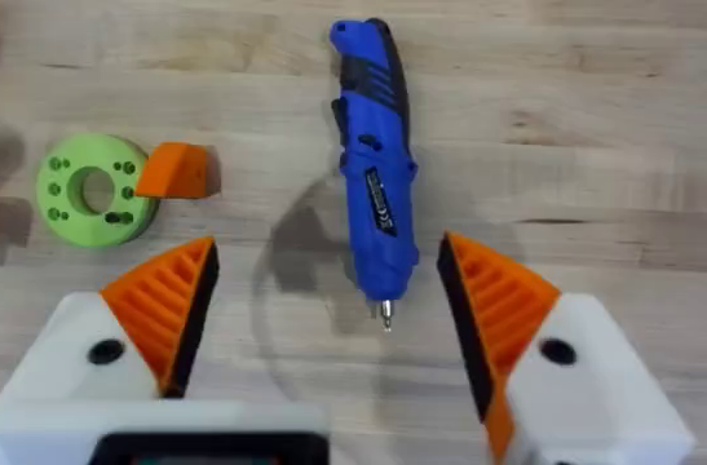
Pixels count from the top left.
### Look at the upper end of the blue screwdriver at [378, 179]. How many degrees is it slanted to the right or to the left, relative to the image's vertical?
left by 3°

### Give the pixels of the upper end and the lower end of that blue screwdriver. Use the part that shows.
[369, 17] and [386, 331]

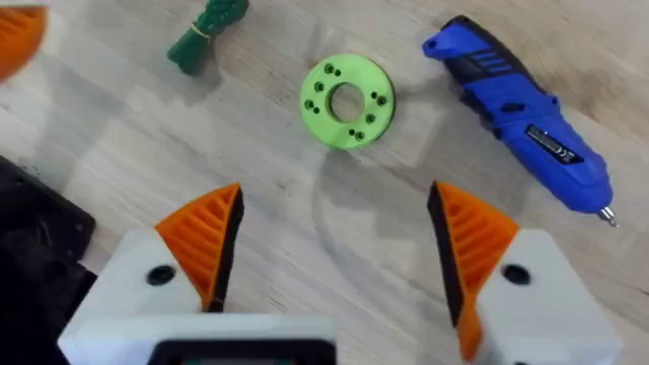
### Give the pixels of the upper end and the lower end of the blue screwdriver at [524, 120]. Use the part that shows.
[444, 25] and [614, 227]

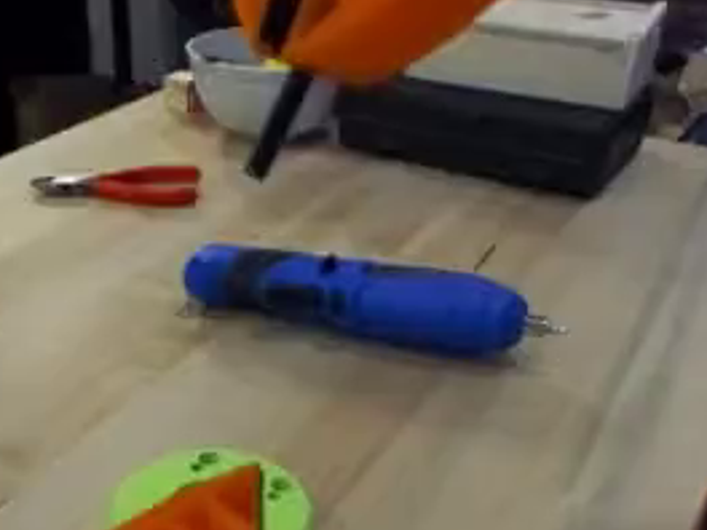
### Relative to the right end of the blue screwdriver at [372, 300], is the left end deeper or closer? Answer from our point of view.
deeper

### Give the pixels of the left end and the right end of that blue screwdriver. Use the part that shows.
[185, 269] and [566, 333]

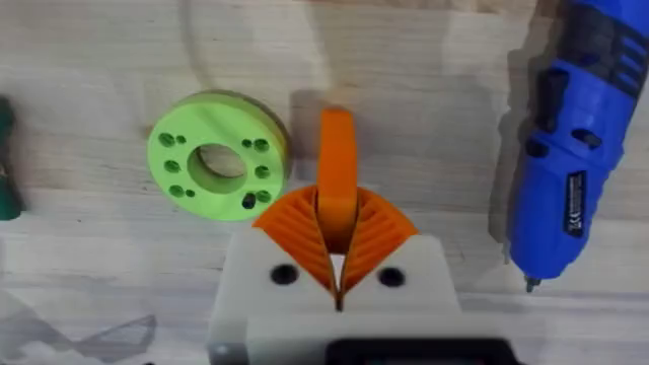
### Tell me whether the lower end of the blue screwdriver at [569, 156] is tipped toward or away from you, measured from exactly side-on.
away

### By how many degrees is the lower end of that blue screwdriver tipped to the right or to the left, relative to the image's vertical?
left by 18°

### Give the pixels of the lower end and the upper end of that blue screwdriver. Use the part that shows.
[526, 290] and [619, 0]

